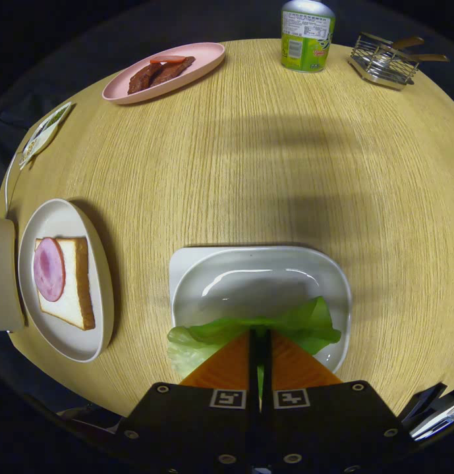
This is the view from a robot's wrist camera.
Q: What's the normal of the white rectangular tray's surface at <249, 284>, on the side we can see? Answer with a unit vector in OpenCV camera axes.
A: (-0.21, -0.17, -0.96)
